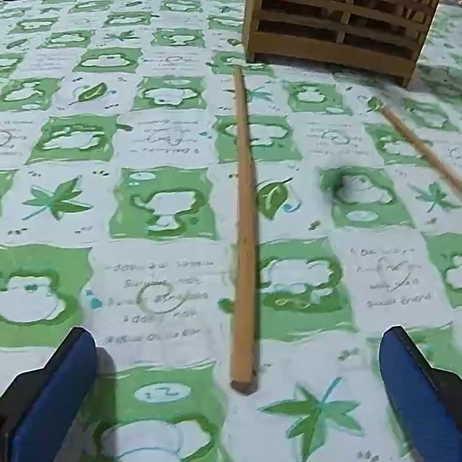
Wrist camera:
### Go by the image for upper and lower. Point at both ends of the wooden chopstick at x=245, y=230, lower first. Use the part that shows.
x=246, y=392 and x=242, y=68

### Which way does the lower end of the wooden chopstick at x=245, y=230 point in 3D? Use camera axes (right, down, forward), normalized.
[-0.01, 0.74, -0.67]

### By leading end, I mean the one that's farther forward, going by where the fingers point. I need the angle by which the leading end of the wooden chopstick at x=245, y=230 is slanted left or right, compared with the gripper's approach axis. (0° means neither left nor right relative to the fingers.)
0°

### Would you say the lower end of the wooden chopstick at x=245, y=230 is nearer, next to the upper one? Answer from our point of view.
yes

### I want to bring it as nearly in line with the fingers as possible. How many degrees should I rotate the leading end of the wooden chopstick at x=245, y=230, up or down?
turn it down by 32°

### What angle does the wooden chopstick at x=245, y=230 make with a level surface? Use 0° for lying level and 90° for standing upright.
0°

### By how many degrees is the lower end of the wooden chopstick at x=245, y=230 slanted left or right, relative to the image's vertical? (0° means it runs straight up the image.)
right by 1°

